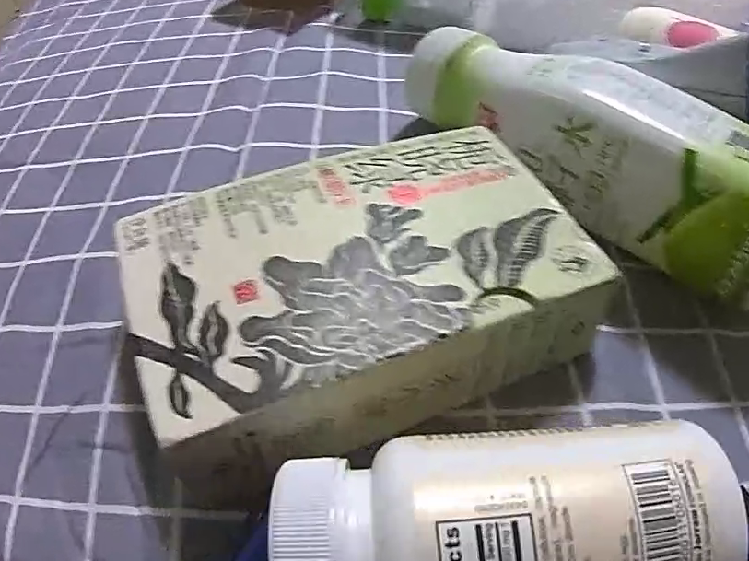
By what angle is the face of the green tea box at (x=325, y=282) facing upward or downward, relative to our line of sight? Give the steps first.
Normal (right, down, forward): [0.05, -0.66, -0.75]
Result: up by 41°

